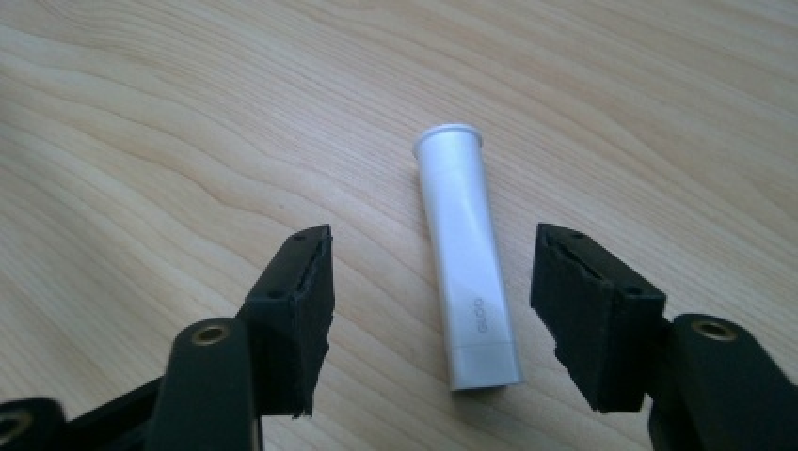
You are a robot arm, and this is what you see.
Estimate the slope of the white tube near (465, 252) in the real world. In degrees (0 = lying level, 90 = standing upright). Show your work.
Ends: lower (486, 387); upper (444, 124)
Axis, upper to lower (right, down, forward): [0.09, 0.92, -0.39]
Up: [-0.01, -0.42, -0.91]
Result: 2 degrees
